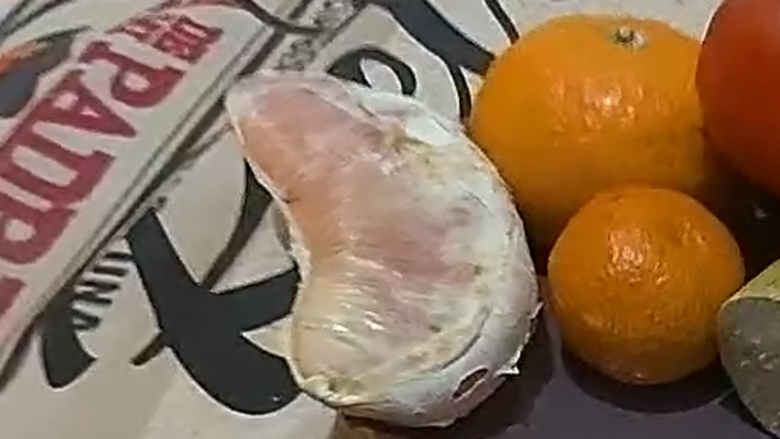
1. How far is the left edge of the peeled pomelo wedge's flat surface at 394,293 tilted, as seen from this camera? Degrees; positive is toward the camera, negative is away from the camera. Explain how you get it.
Normal (right, down, forward): [-0.10, -0.77, -0.62]
Result: -9
